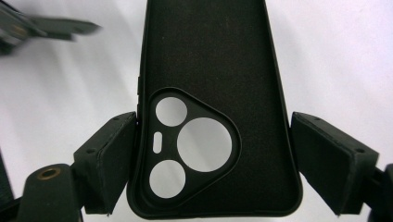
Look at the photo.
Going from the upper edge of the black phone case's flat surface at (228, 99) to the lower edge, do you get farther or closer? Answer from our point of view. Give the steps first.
Normal (right, down, forward): (0.05, -0.33, -0.94)
Result: closer
